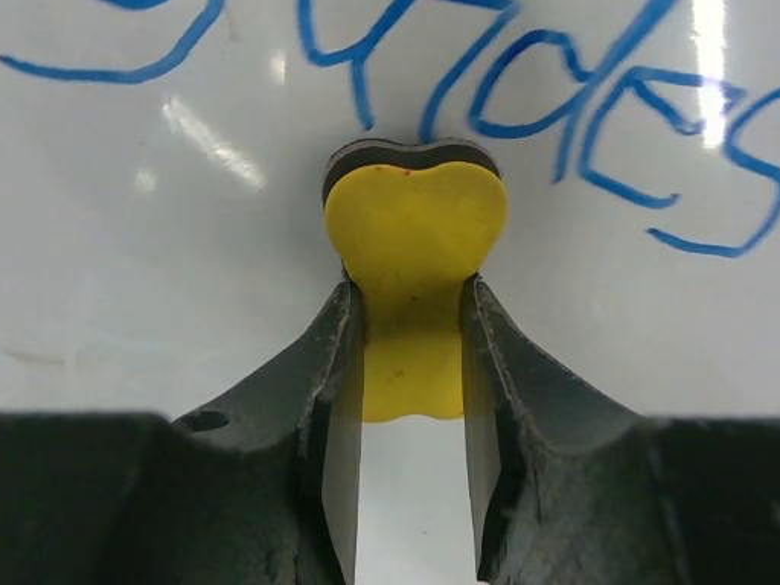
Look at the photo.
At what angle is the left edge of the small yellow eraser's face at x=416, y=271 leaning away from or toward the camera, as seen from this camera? 4° toward the camera
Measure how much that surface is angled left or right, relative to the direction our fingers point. 5° right
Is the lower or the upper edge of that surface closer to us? The upper edge
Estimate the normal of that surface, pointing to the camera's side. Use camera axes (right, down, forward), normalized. x=0.03, y=0.46, z=-0.89
